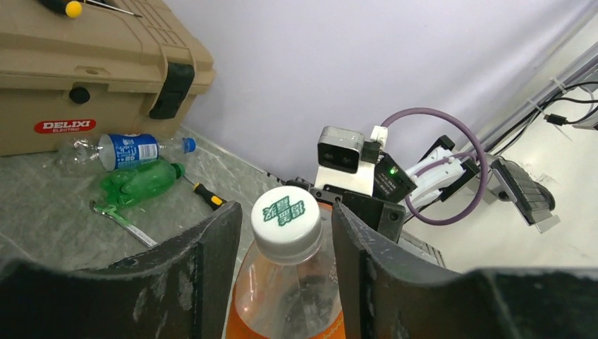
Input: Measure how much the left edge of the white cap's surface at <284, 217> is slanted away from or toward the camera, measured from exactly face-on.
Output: 7° away
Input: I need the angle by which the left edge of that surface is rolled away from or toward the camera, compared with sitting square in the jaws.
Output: 5° away
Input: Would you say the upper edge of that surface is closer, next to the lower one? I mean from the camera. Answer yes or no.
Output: no
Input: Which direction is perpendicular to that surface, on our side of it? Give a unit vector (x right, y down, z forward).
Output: (-0.08, -0.58, -0.81)
